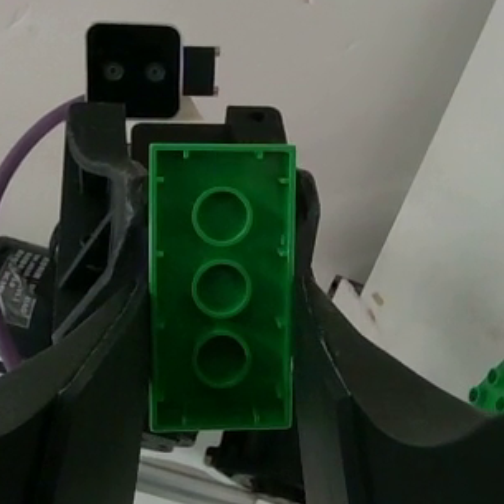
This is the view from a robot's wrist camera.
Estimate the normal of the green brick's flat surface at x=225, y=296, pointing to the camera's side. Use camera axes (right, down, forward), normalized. x=0.06, y=-0.01, z=-1.00
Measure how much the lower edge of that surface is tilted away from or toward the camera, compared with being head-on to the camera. Away by 4 degrees.
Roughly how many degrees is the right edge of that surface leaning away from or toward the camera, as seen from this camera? Away by 1 degree.
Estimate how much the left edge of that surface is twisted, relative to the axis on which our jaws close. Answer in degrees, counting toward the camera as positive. 4
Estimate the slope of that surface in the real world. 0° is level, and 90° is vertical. 82 degrees.
